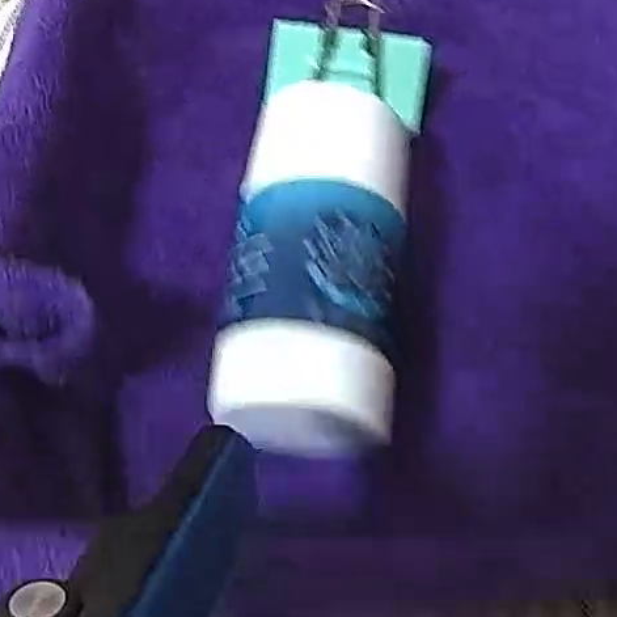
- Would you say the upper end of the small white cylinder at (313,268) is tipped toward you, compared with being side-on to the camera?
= nope
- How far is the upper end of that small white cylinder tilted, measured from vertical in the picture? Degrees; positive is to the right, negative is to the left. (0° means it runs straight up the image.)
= 8
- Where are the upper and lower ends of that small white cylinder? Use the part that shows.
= (342,83) and (291,454)
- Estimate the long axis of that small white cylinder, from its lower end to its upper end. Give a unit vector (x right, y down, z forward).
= (0.12, -0.90, 0.41)
